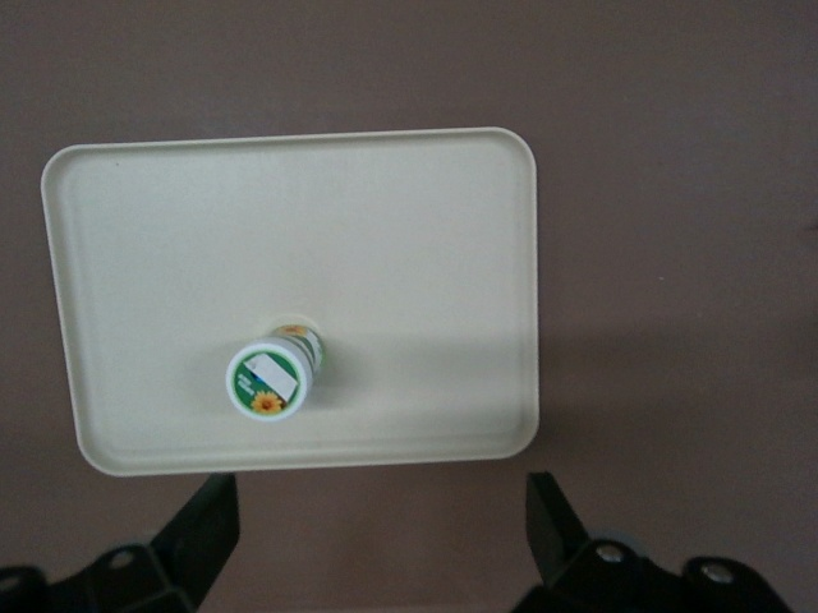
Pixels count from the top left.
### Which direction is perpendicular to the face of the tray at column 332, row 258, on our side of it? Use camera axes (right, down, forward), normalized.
[0.01, 0.14, -0.99]

